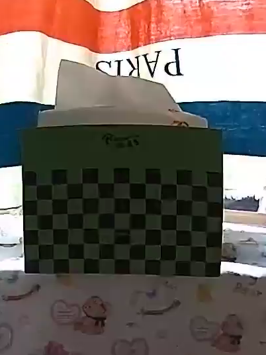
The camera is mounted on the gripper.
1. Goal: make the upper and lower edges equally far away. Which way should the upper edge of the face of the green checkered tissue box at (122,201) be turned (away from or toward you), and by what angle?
Turn it toward me by 1°
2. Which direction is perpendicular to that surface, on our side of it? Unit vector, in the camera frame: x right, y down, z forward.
(0.01, -0.07, -1.00)
